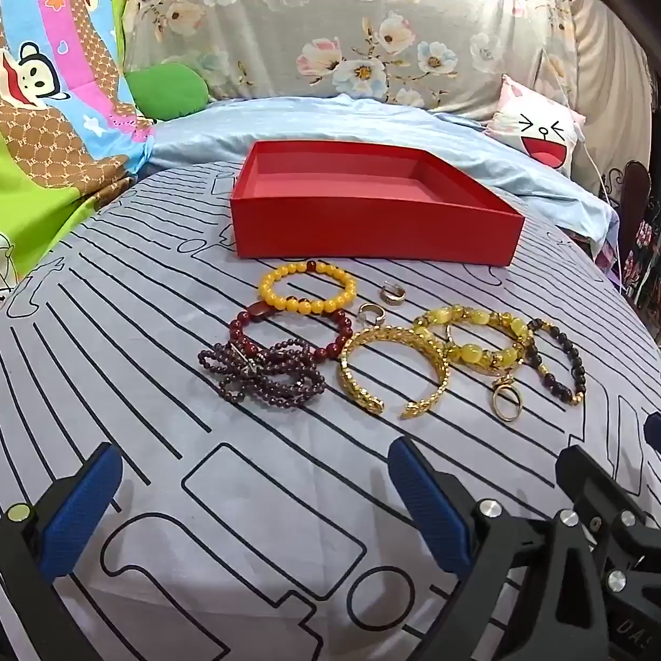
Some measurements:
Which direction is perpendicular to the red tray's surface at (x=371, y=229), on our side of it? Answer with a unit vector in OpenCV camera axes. (0.12, 0.68, -0.72)
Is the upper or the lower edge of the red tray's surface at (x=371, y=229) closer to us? upper
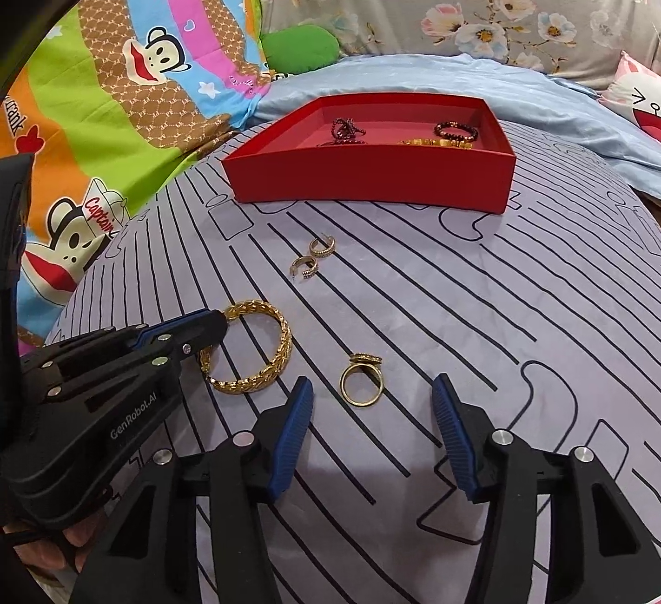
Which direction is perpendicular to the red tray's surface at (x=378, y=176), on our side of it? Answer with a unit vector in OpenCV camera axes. (-0.30, 0.80, -0.53)
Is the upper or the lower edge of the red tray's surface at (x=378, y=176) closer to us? upper
